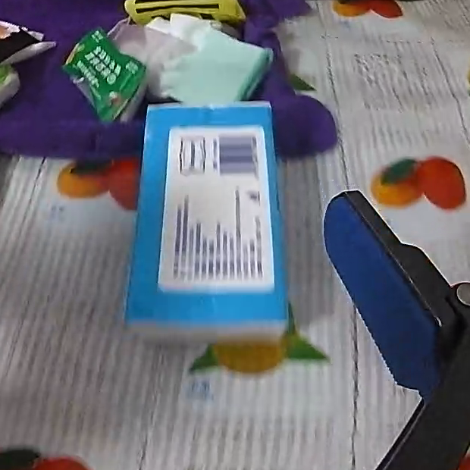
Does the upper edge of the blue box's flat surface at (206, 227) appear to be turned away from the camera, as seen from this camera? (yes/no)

yes

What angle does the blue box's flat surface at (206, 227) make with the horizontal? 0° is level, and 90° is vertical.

2°

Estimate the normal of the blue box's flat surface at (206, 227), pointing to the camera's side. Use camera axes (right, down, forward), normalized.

(0.04, -0.41, -0.91)

